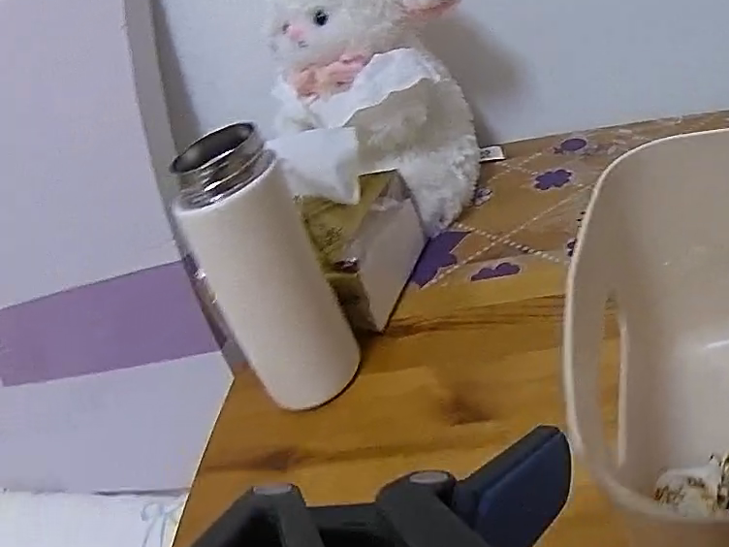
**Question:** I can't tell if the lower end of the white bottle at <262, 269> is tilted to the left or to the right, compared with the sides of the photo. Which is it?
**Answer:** right

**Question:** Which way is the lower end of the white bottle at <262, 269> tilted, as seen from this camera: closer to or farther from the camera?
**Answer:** farther

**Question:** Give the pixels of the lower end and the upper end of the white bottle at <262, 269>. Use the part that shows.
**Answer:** <329, 399> and <207, 134>

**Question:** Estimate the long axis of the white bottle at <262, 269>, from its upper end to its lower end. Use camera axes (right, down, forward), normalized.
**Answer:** x=0.35, y=0.80, z=0.49

